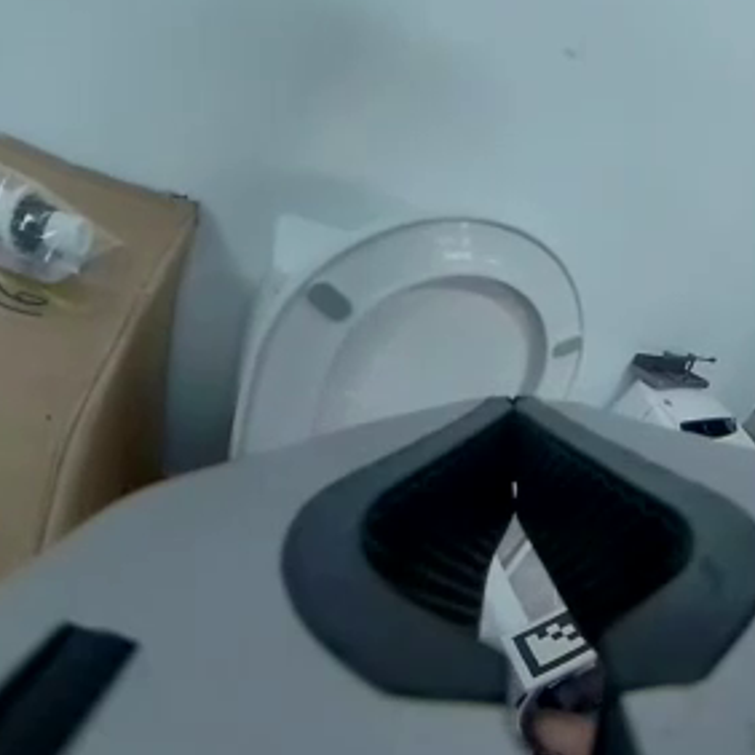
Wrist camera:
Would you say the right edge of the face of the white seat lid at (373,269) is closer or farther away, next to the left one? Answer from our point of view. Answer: Farther away
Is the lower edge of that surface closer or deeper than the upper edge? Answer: Deeper
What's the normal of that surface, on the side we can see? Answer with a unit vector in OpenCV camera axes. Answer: x=0.21, y=0.59, z=-0.78
